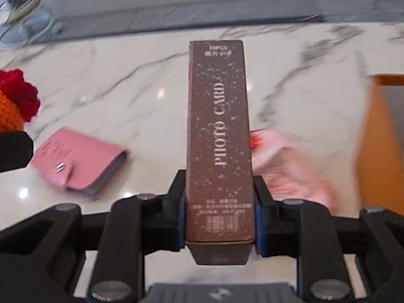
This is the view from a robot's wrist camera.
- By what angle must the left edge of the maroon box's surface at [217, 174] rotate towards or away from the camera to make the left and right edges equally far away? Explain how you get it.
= Normal (right, down, forward): [-0.09, -0.37, -0.92]
Result: turn it towards the camera by 3°
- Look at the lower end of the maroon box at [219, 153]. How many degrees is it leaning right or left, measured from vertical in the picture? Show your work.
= Ends: lower [221, 265]; upper [217, 41]
Result: right by 1°
